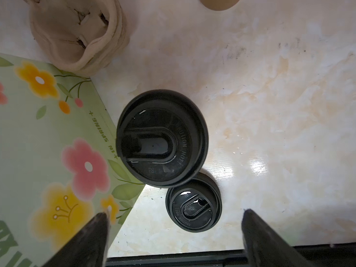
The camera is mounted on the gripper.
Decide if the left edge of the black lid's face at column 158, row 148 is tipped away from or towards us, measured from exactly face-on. away
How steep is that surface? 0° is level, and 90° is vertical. 3 degrees
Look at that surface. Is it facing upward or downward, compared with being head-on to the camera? down
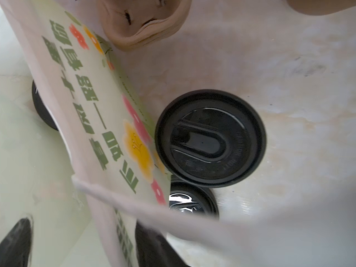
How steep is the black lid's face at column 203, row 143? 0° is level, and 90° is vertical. 3 degrees
